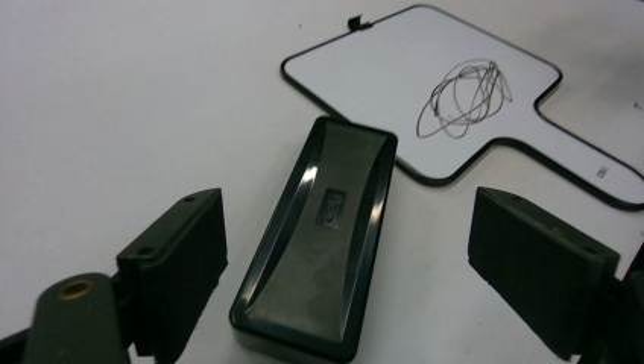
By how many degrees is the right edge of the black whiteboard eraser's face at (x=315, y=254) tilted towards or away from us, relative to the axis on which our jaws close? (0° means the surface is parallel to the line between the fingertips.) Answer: 4 degrees away from us.
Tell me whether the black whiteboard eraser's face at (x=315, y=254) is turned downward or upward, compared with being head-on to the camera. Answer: Upward.
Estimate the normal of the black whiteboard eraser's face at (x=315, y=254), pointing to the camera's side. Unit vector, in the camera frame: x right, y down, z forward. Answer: (0.08, -0.60, -0.79)
